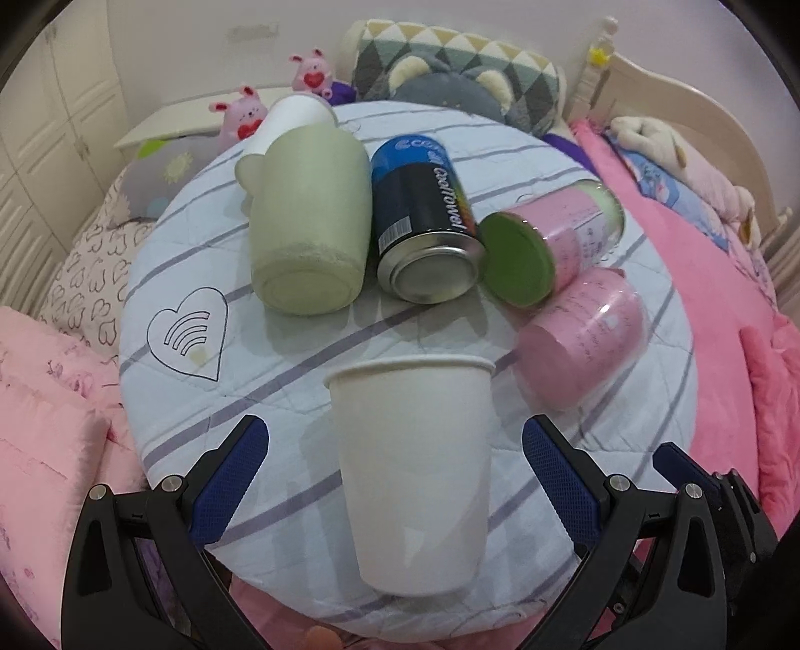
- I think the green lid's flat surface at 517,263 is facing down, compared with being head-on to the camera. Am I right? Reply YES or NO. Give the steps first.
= Normal (right, down, forward): (-0.81, 0.44, -0.38)
Result: YES
